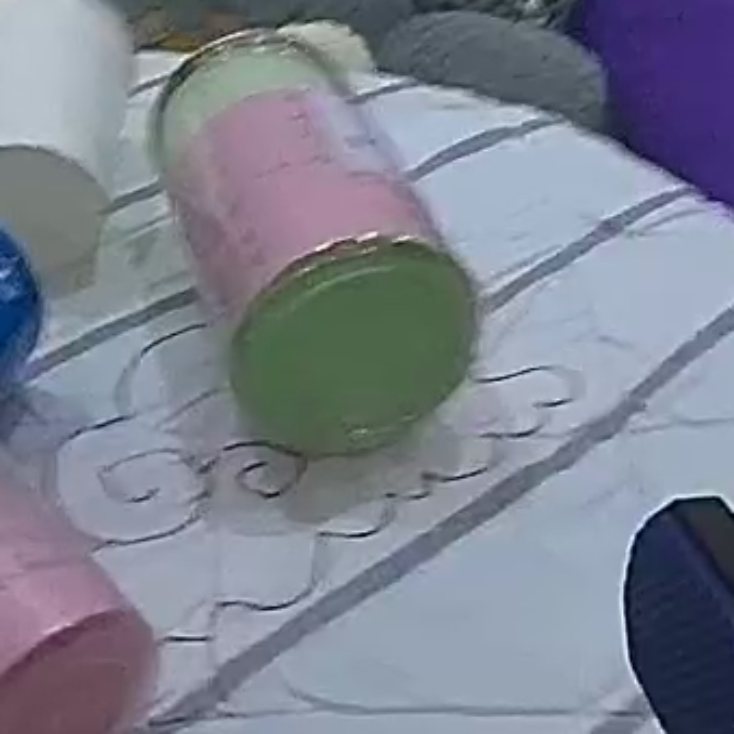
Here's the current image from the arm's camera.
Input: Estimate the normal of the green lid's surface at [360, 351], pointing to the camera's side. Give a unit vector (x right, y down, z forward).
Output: [0.31, 0.54, -0.79]
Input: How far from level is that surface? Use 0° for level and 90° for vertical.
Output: 87 degrees
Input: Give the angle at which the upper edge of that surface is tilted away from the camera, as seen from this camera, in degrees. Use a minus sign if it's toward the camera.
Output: -34
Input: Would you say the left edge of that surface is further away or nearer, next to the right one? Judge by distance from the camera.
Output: Nearer
